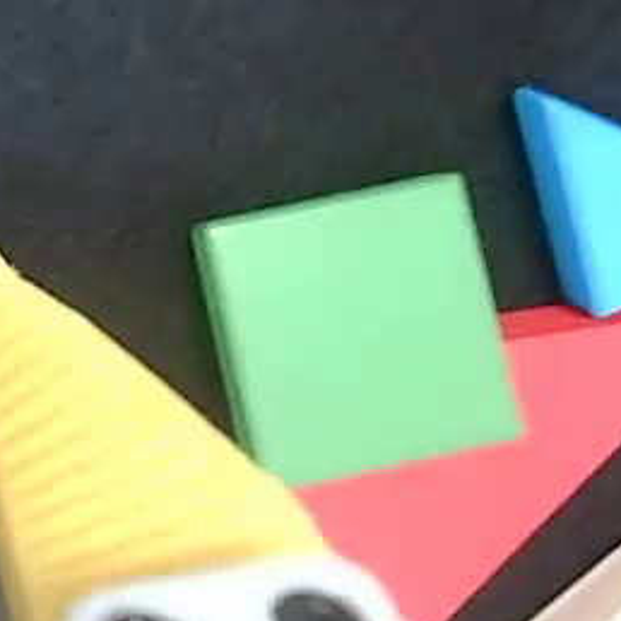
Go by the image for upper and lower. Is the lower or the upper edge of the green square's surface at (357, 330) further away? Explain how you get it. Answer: Normal (right, down, forward): [0.37, 0.17, -0.91]
Result: Lower
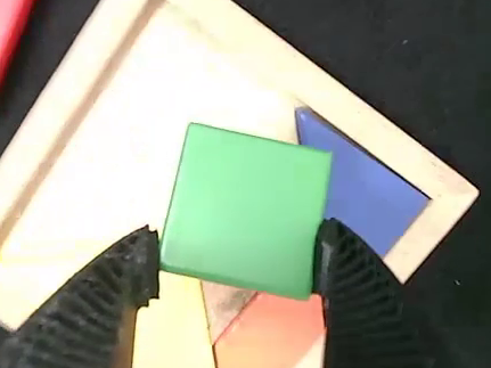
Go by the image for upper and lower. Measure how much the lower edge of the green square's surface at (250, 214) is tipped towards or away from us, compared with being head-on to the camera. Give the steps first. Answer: Normal (right, down, forward): [0.07, -0.19, -0.98]
Result: 8 degrees towards
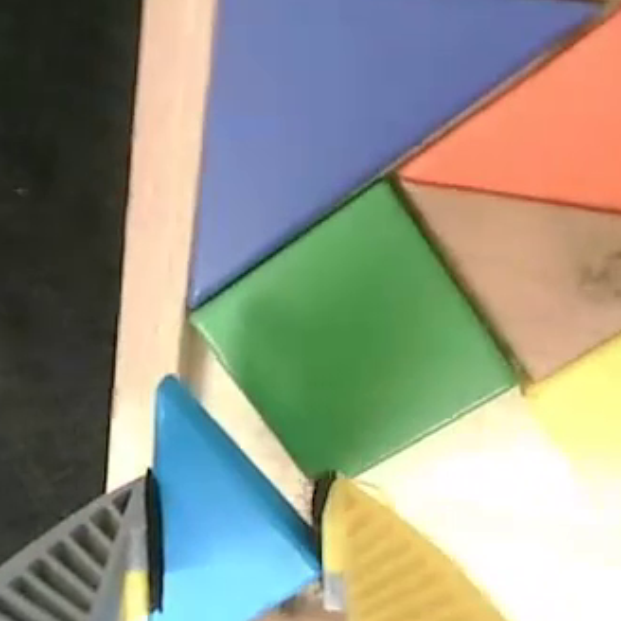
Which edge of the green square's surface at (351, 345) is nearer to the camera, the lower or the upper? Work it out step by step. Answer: Normal (right, down, forward): [-0.12, 0.26, -0.96]
Result: Upper
